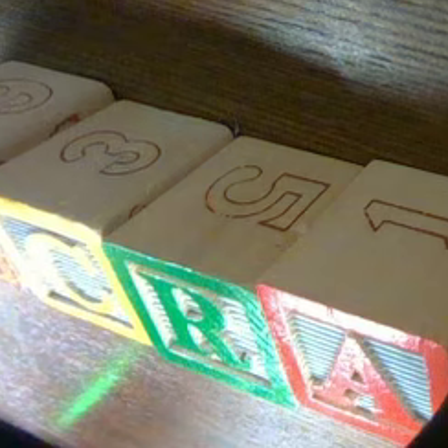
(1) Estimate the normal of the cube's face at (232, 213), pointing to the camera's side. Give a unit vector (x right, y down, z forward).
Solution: x=-0.26, y=-0.71, z=-0.66
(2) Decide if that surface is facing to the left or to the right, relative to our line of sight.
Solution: left
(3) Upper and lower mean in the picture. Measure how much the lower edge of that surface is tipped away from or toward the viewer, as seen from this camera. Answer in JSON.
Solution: {"direction": "toward", "degrees": 48}
